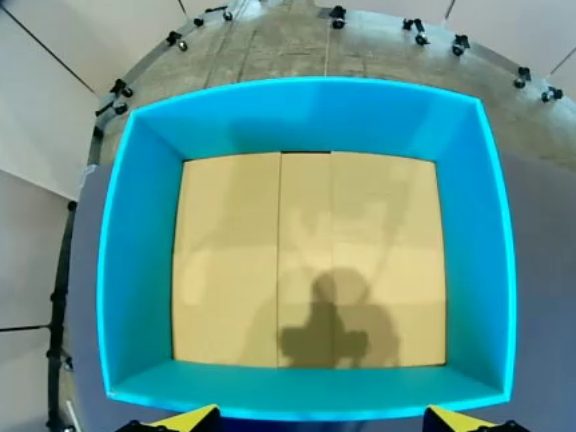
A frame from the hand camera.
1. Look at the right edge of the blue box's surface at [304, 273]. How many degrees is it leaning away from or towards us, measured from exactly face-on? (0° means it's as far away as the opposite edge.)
Towards by 4 deg.
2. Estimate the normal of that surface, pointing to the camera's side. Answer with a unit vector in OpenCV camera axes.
(-0.12, -0.31, -0.94)
